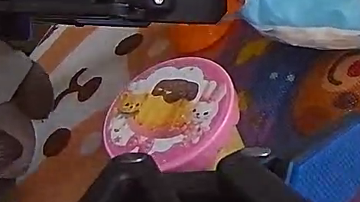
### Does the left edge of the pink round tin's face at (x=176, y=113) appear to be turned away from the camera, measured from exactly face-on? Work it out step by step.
Normal (right, down, forward): [-0.40, -0.69, -0.61]
Result: Yes.

